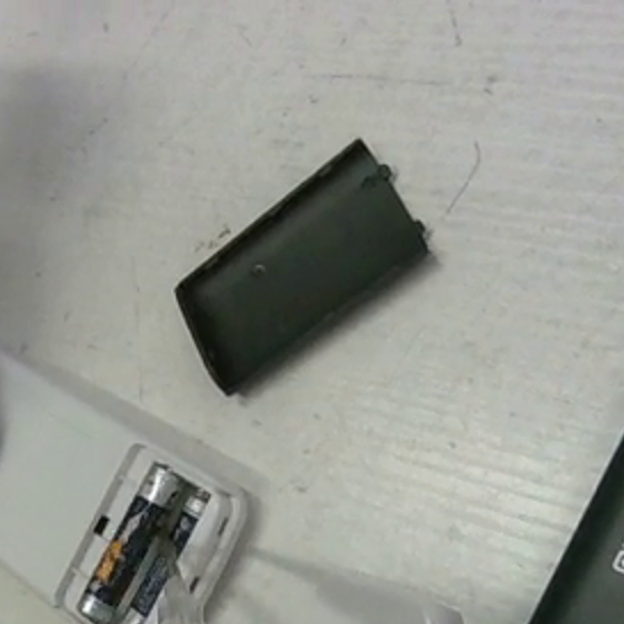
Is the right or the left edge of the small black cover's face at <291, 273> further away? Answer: left
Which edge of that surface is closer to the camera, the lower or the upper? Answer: lower
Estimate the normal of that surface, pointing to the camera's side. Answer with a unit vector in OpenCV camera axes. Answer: (-0.45, -0.43, -0.78)
